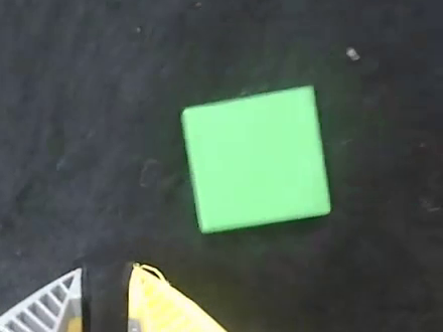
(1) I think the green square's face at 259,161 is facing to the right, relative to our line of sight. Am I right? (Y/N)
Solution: Y
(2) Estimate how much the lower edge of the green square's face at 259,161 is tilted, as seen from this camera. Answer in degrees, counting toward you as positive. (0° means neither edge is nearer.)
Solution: 5
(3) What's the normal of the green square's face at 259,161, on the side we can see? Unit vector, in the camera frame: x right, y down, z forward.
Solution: (0.14, -0.08, -0.99)
